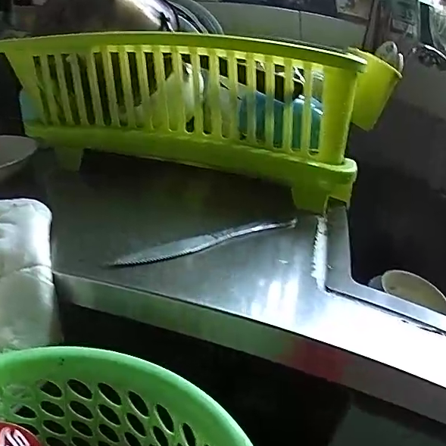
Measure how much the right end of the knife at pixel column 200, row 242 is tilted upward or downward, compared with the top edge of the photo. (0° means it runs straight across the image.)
15 degrees upward.
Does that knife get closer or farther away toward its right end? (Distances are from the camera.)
Farther away.
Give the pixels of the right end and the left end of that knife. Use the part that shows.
column 293, row 219 and column 106, row 268
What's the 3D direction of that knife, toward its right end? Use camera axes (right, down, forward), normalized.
(0.77, -0.20, 0.60)
